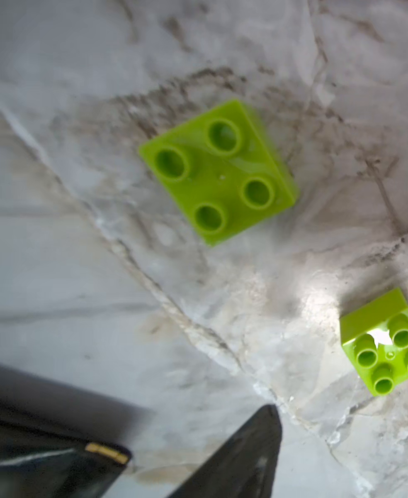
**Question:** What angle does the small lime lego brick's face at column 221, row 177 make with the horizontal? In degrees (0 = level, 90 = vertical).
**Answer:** 3 deg

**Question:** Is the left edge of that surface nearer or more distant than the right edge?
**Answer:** more distant

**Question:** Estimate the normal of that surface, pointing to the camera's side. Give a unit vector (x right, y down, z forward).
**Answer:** (-0.30, 0.32, -0.90)

